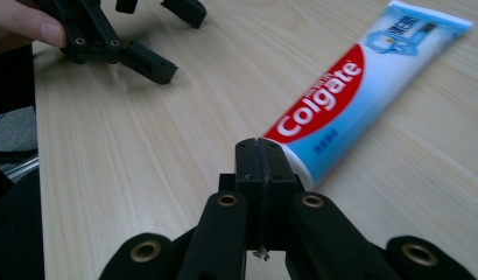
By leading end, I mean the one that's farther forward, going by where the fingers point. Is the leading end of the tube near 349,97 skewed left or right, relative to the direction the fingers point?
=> Right
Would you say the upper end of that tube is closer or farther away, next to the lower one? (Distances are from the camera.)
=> Farther away
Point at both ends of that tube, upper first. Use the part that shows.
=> 440,3 and 283,165
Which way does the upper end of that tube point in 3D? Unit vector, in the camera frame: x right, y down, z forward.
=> (0.69, -0.61, 0.39)
